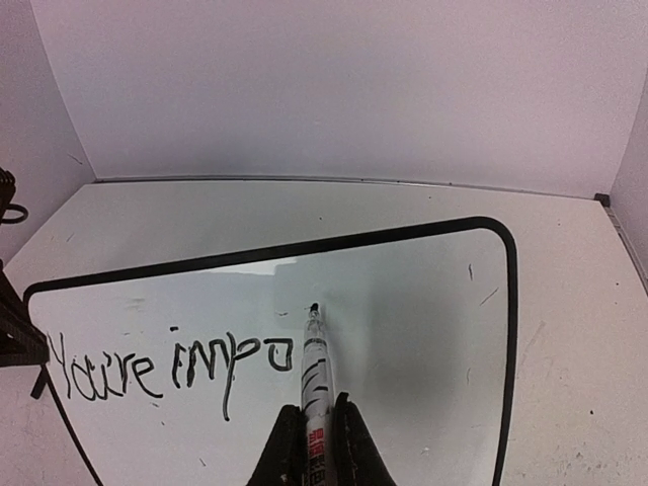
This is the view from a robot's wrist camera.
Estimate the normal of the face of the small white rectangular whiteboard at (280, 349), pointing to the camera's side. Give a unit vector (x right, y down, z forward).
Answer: x=-0.01, y=0.12, z=-0.99
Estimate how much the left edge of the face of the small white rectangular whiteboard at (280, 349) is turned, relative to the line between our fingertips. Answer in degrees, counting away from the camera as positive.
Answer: 2
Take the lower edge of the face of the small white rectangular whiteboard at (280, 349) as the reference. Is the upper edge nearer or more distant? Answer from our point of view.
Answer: nearer
